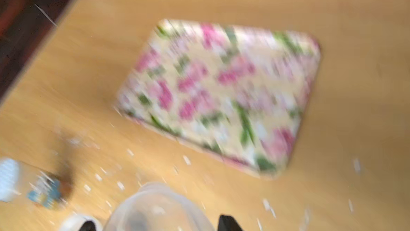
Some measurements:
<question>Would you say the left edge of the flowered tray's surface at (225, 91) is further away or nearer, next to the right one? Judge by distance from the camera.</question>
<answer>Further away</answer>
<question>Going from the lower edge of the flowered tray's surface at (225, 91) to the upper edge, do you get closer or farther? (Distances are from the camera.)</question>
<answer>Farther</answer>
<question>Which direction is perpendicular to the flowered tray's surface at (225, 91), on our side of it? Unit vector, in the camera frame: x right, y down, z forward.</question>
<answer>x=-0.21, y=-0.41, z=-0.88</answer>
